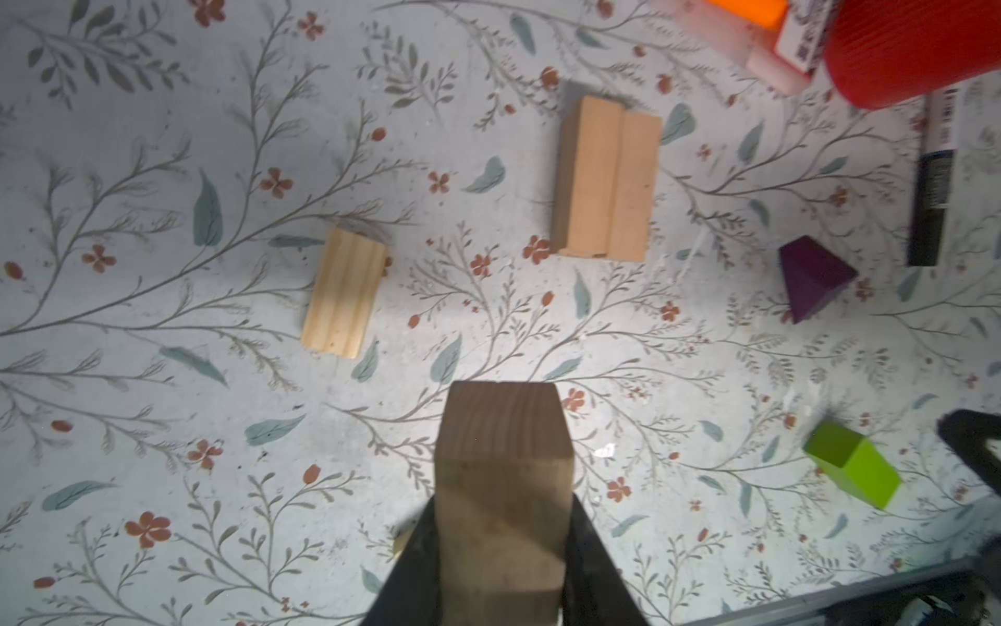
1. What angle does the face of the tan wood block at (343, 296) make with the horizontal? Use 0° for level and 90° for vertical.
1 degree
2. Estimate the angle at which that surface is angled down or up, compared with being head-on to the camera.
5 degrees down
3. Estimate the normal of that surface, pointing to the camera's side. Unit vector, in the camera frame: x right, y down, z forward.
x=0.23, y=0.12, z=-0.96
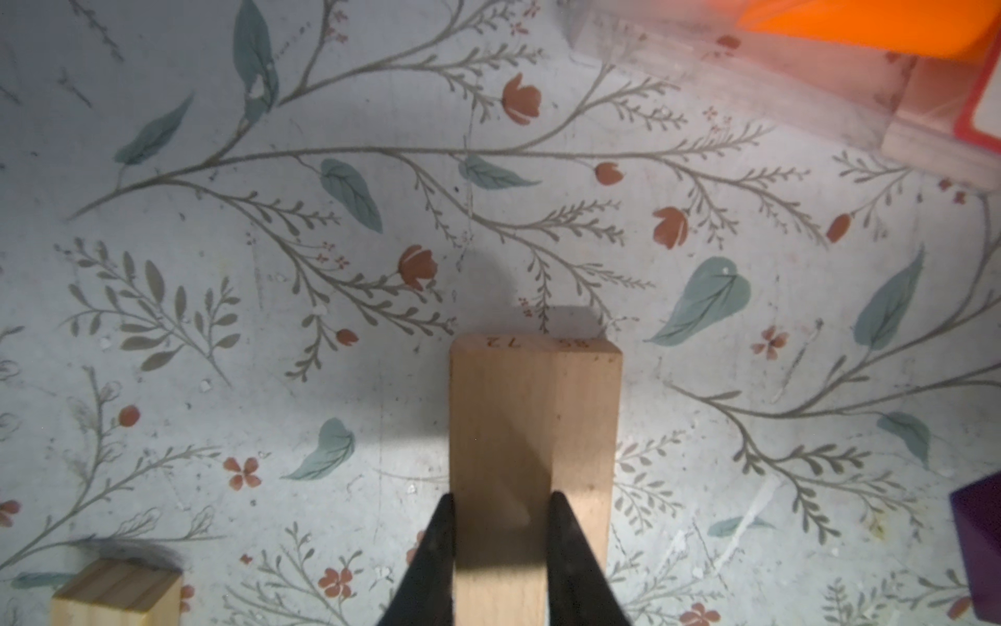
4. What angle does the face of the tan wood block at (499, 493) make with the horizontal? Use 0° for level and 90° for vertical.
2 degrees
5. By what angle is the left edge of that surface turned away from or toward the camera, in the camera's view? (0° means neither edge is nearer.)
3 degrees toward
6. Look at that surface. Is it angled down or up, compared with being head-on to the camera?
down
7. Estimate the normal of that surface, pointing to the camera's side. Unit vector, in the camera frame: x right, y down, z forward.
x=0.05, y=0.18, z=-0.98
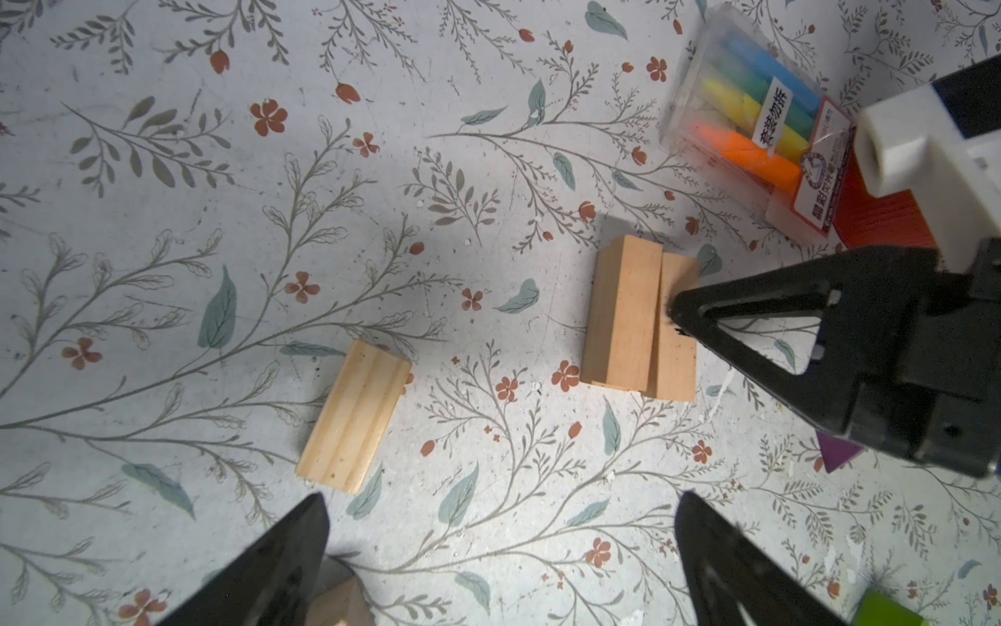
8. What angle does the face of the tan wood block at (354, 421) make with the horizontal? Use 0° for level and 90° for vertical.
1 degree
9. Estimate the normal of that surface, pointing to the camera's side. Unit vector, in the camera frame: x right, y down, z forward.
x=0.27, y=-0.07, z=-0.96
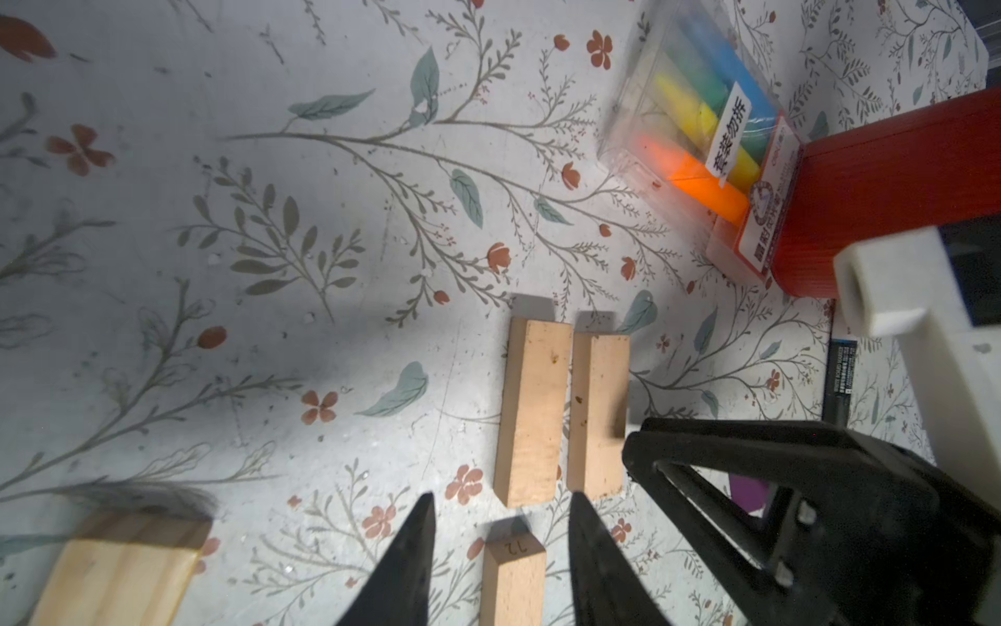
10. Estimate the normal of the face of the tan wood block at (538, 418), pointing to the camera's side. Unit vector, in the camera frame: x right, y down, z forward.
x=0.45, y=0.07, z=-0.89
